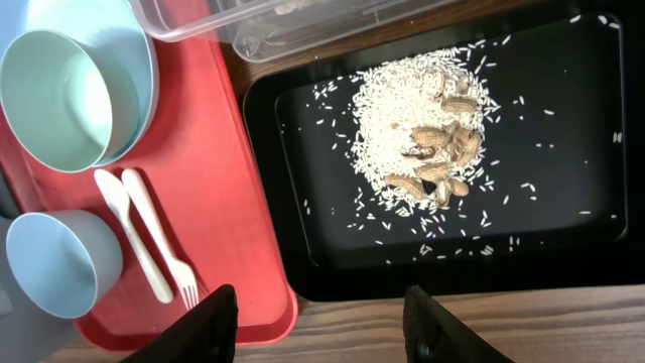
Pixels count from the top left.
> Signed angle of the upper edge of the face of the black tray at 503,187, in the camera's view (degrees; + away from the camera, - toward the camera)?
-15
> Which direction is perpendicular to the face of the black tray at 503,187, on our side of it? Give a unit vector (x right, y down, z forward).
(-0.23, 0.24, -0.94)
